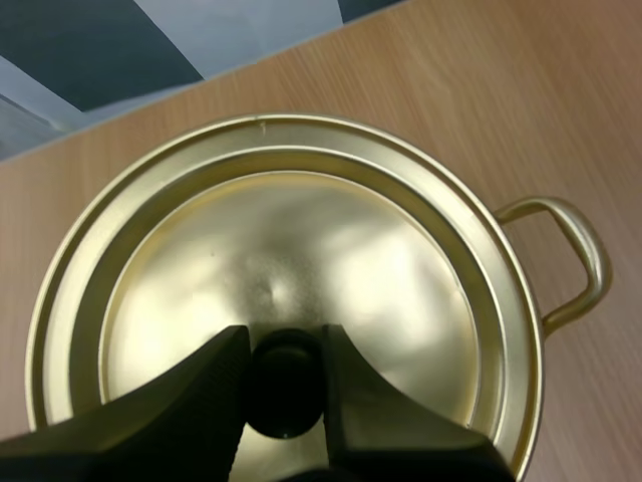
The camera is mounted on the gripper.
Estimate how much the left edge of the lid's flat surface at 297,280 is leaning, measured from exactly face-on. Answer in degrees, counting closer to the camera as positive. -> -7
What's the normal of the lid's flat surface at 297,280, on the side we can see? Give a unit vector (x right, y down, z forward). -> (-0.07, -0.09, -0.99)
